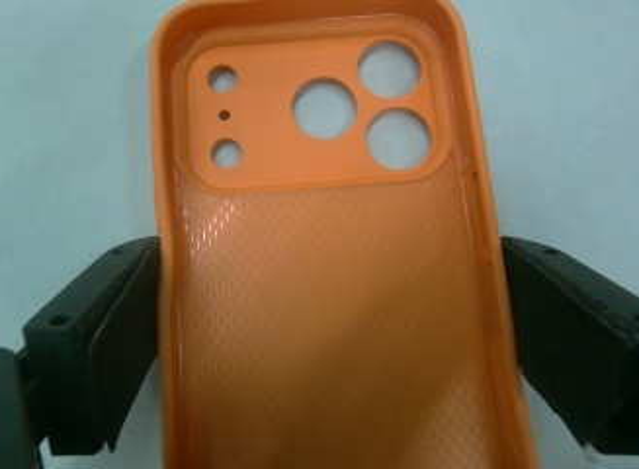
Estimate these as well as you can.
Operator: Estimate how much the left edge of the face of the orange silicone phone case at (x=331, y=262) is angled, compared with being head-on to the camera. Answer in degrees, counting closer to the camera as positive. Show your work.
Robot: Normal (right, down, forward): [0.07, -0.19, -0.98]
Result: 6
